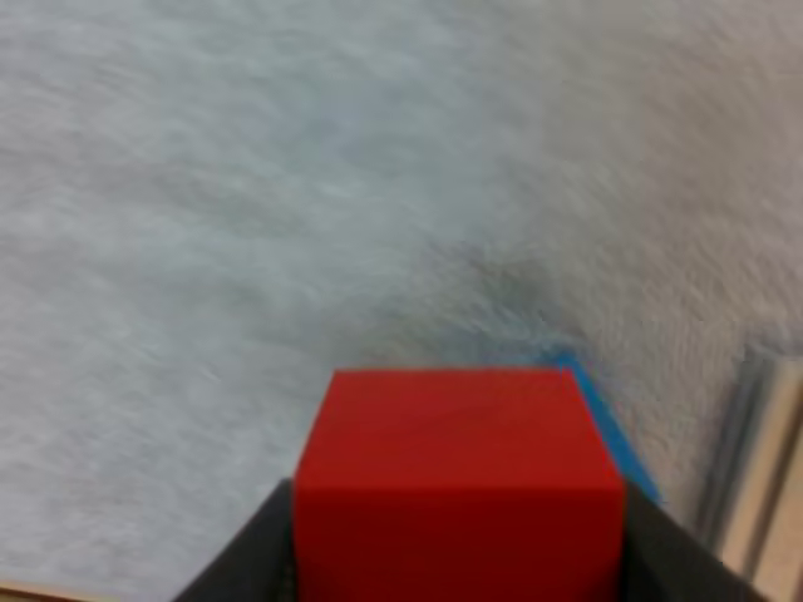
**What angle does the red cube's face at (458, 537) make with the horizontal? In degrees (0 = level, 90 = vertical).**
3 deg.

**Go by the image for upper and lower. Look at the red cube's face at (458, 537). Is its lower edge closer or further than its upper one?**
Further.

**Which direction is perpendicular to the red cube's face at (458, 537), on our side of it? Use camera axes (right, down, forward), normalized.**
x=-0.03, y=0.15, z=-0.99

